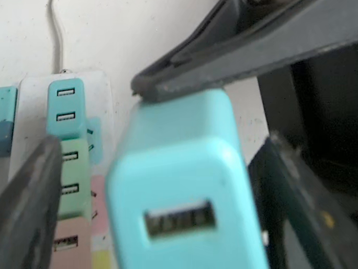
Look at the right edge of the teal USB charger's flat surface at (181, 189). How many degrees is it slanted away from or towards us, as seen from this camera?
1° towards us
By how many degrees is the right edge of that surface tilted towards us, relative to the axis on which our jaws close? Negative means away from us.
5
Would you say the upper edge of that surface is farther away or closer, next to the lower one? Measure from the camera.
closer
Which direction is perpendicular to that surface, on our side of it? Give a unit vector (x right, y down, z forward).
(-0.02, 0.41, -0.91)
